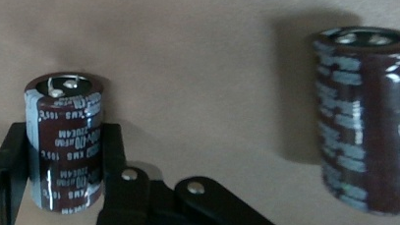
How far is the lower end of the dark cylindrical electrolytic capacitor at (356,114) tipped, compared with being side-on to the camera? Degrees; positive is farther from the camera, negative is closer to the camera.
27

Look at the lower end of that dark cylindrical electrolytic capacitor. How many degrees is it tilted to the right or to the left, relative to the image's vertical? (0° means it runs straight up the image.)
To the right by 1 deg

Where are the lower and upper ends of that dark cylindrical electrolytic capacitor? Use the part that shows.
(358,209) and (355,26)

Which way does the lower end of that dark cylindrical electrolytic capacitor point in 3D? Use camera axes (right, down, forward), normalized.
x=0.06, y=0.89, z=0.45

